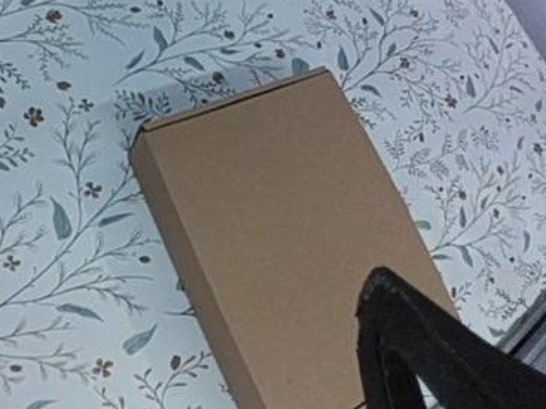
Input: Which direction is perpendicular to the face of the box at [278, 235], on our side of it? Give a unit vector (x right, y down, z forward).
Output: (0.41, -0.26, -0.88)
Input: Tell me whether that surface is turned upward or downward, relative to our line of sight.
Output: Upward.
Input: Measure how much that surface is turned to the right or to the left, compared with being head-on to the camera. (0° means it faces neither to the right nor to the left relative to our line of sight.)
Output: To the right by 25 deg.
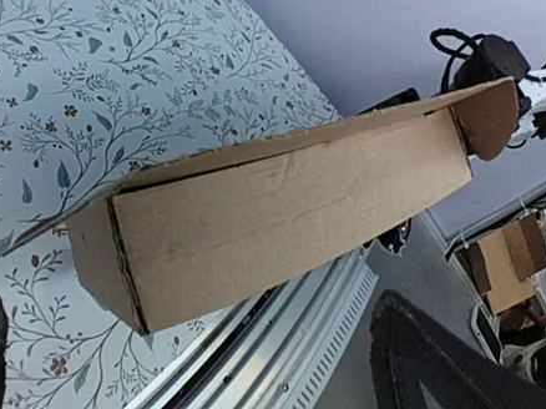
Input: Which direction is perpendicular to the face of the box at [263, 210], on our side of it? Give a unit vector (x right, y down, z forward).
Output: (0.54, -0.12, -0.83)
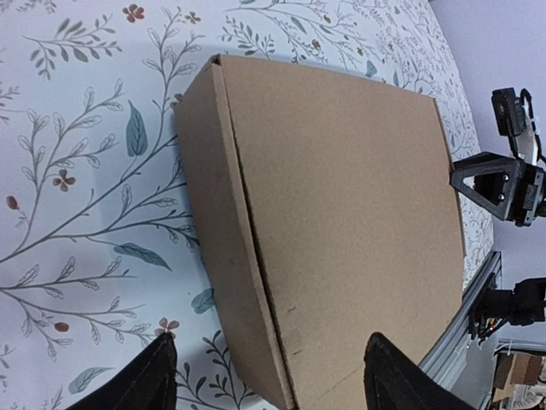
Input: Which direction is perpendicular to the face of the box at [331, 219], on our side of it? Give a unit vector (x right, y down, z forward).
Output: (0.57, -0.11, -0.81)
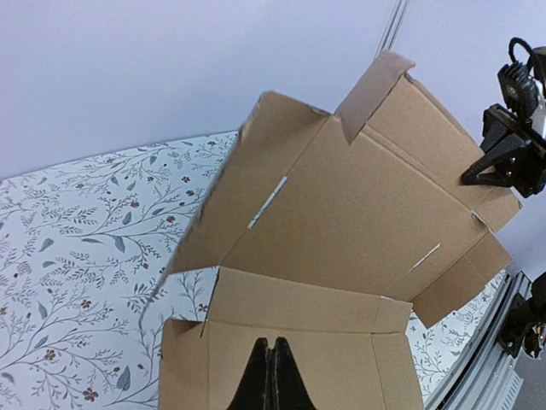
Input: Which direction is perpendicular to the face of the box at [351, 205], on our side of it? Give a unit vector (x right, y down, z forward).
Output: (0.20, 0.61, -0.77)
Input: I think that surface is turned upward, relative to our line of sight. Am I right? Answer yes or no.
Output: No.
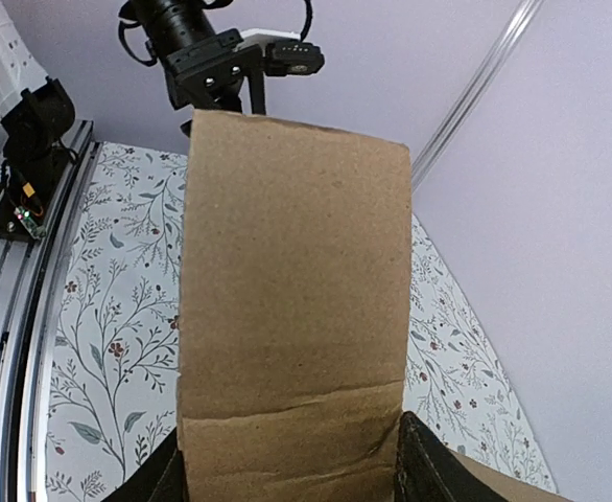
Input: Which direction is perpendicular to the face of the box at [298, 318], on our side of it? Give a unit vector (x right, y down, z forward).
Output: (0.33, -0.04, -0.94)
